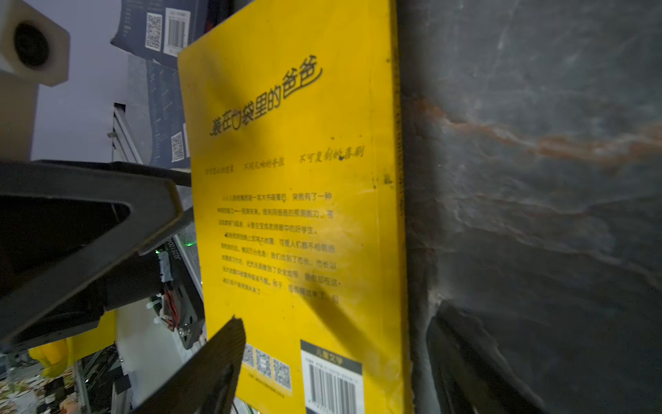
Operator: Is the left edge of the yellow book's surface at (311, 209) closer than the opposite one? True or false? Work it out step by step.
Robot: Normal (right, down, forward): [-0.55, 0.12, -0.83]
Result: False
